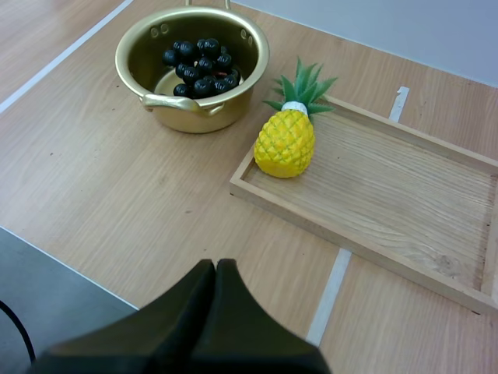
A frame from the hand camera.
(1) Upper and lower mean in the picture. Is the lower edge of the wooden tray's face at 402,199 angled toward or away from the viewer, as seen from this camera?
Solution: toward
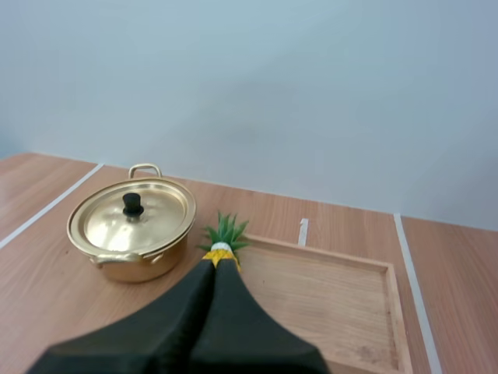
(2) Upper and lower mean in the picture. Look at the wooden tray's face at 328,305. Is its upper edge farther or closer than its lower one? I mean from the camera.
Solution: farther
